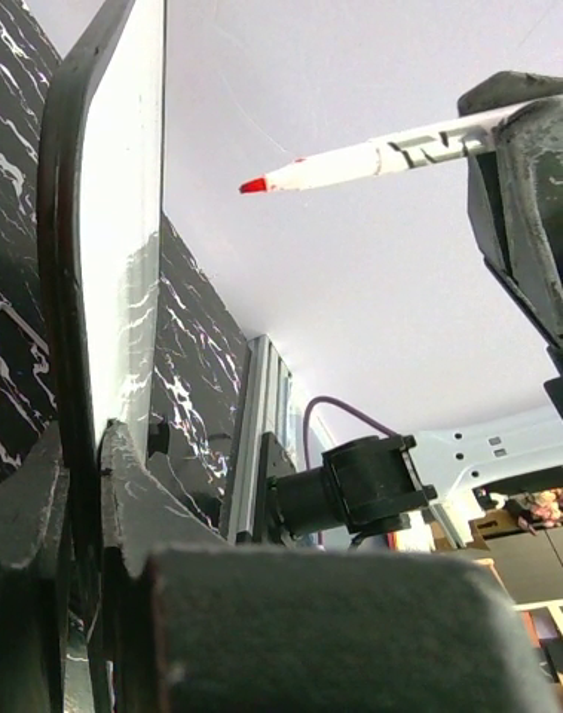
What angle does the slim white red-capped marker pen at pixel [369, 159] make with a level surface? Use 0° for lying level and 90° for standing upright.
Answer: 59°.
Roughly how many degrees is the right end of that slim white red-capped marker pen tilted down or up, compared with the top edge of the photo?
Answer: 13° up.
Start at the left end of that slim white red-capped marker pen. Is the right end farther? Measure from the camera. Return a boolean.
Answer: True
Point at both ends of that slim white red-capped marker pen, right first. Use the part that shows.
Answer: [530, 120] and [239, 190]
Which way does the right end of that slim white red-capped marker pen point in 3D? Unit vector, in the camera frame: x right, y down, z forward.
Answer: (0.94, -0.22, 0.25)
